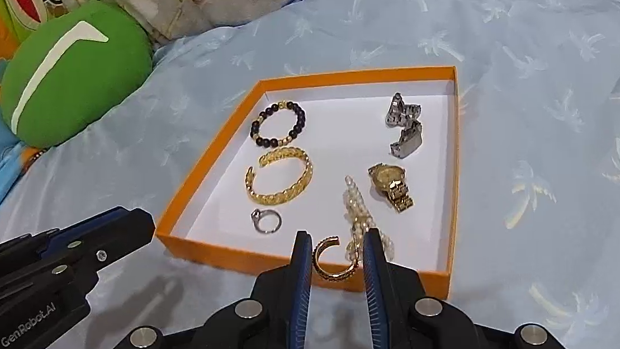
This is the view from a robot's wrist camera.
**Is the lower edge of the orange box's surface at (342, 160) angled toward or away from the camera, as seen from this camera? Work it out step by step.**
Normal (right, down, forward): x=-0.29, y=-0.68, z=-0.67
Result: toward the camera

